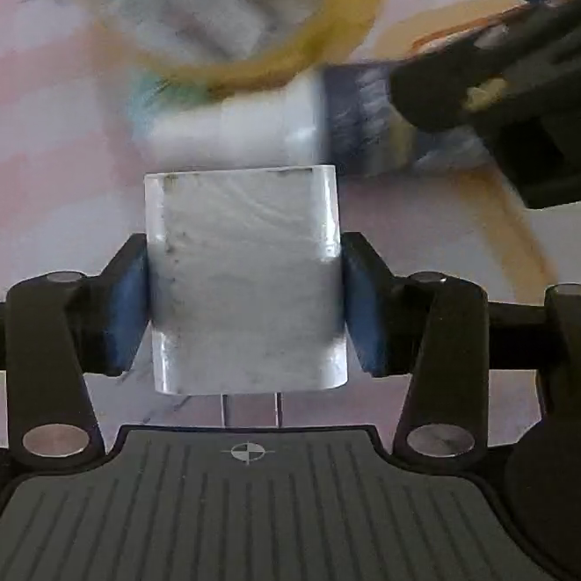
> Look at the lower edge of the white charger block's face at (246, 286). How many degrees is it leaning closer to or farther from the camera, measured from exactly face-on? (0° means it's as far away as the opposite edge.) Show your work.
Normal (right, down, forward): (0.01, 0.12, -0.99)
Result: farther from the camera by 7 degrees
